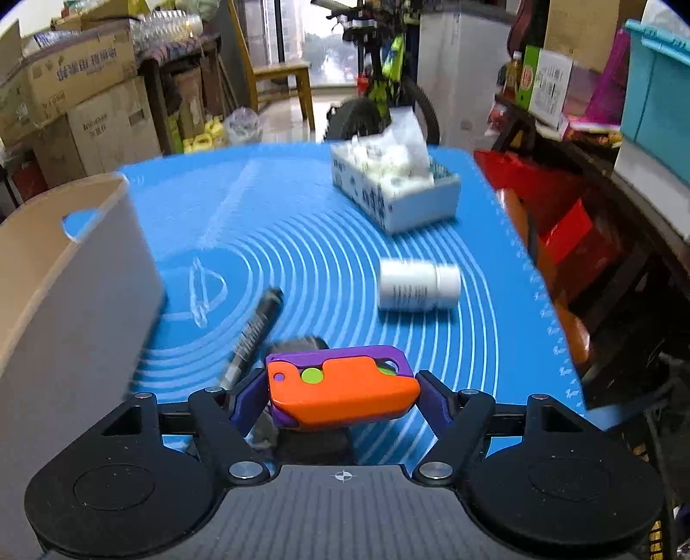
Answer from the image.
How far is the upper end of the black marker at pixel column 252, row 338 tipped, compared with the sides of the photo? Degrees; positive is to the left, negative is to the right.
-27
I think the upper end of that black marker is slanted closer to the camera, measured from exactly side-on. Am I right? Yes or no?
No
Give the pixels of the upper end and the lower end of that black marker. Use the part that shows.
column 279, row 288 and column 227, row 389
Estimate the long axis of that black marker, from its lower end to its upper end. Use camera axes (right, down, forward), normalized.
[0.26, -0.68, 0.68]
